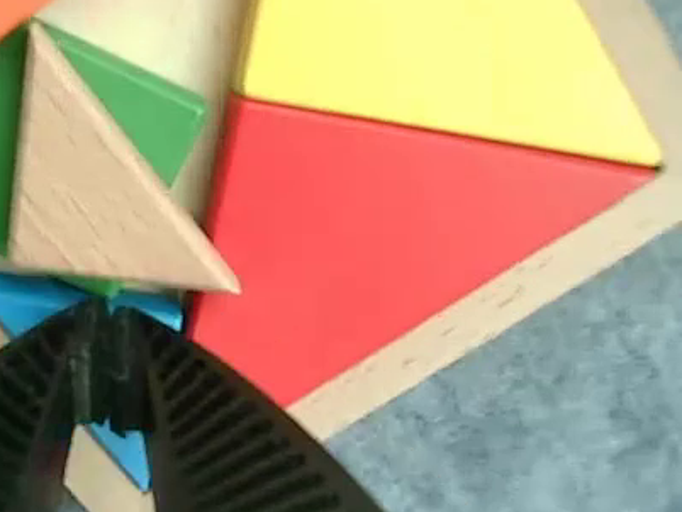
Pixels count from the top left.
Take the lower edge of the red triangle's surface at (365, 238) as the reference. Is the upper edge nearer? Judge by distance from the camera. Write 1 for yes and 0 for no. 1
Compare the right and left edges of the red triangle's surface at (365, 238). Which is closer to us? Left
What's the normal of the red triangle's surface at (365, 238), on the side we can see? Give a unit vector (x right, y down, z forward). (0.27, 0.35, -0.89)
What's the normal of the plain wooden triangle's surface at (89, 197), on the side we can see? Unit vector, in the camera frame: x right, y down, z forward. (0.26, 0.35, -0.90)
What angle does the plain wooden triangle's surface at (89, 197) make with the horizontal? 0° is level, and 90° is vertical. 0 degrees
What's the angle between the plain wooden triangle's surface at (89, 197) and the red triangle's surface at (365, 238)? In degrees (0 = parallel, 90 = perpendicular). 1 degree
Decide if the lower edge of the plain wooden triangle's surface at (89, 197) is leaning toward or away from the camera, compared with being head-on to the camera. Away
